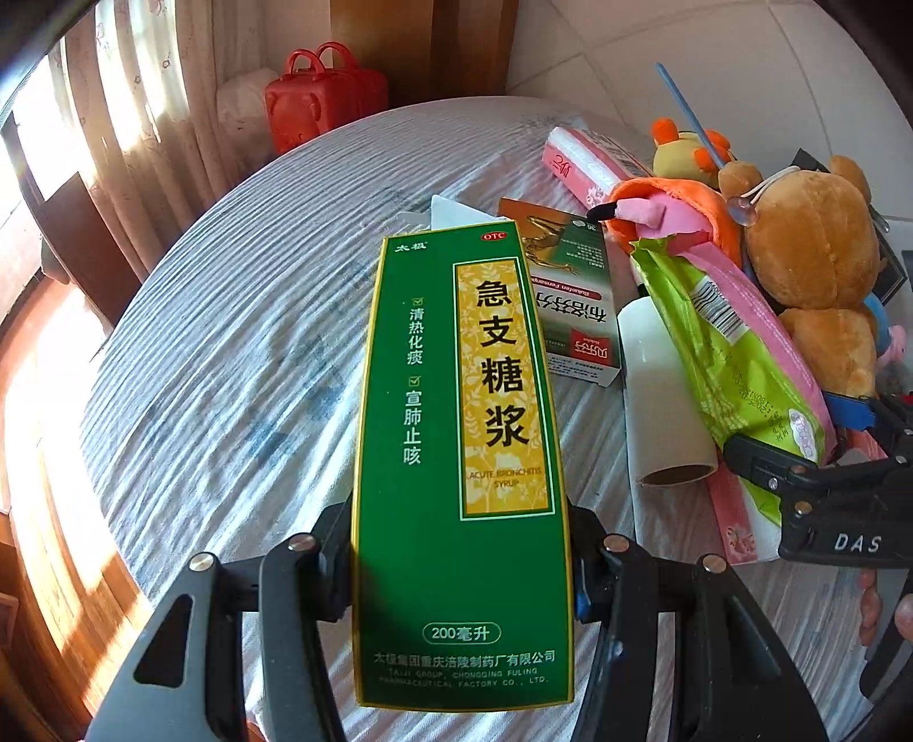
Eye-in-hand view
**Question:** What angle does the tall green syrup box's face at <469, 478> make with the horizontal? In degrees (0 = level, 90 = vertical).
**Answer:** 14 deg

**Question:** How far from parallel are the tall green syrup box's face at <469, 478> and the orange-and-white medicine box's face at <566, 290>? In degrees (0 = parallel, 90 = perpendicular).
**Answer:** 13 deg

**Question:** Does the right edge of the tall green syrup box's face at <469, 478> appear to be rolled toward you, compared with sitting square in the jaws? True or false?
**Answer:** true

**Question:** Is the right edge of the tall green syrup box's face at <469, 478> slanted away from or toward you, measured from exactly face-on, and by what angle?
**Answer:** toward by 8 deg

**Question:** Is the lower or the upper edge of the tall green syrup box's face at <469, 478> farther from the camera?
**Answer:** upper

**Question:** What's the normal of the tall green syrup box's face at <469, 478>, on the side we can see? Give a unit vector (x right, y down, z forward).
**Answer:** x=-0.17, y=-0.50, z=-0.85

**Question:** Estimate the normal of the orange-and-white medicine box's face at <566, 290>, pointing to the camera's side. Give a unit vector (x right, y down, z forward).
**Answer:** x=0.06, y=-0.50, z=-0.86

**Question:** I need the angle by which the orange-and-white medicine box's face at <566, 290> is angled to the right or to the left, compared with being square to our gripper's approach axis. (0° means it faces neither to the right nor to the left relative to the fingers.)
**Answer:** right by 4 deg

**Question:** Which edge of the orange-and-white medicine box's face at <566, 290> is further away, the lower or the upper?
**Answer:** upper

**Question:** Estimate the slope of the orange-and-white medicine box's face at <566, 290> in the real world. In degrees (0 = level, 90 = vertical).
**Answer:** 1 deg

